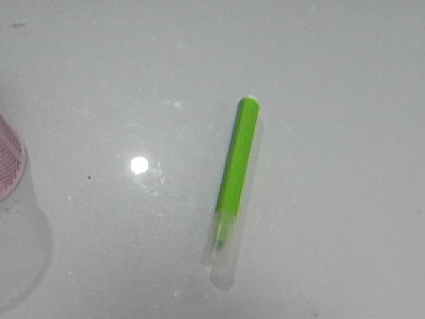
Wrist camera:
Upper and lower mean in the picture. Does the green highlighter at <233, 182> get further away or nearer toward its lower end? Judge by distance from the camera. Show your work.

Ends: lower <216, 263>; upper <251, 97>
Axis, upper to lower (right, down, forward): [-0.21, 0.89, -0.40]
Result: nearer

